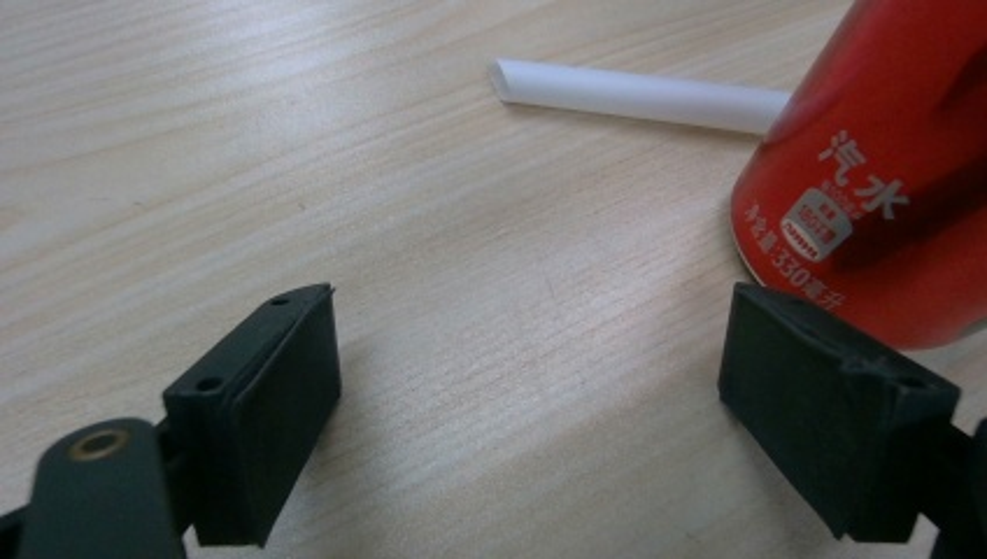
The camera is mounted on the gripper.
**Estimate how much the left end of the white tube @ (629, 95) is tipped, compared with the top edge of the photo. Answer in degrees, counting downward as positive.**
-8

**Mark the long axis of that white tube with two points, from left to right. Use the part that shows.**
(491, 77) and (782, 116)

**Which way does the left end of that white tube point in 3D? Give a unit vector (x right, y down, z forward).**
(-0.99, -0.15, 0.06)

